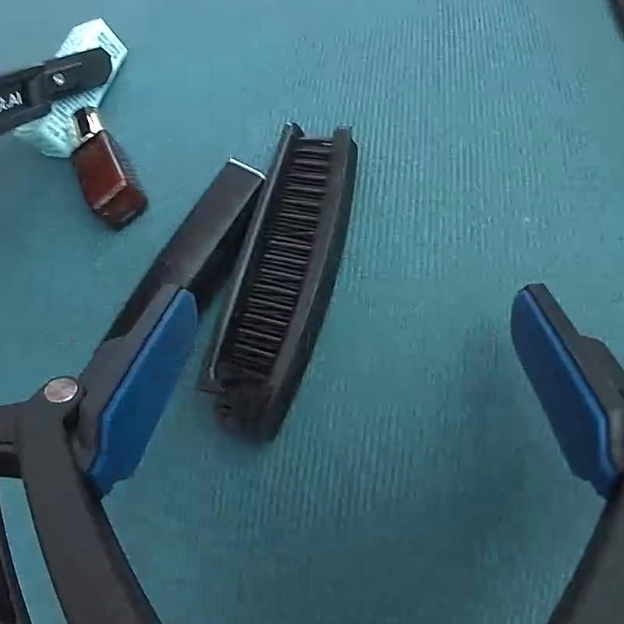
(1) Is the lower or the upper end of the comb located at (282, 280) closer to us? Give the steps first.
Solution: Ends: upper (329, 122); lower (238, 438)
Axis, lower to upper (right, down, forward): (0.25, -0.95, 0.20)
Result: The lower end.
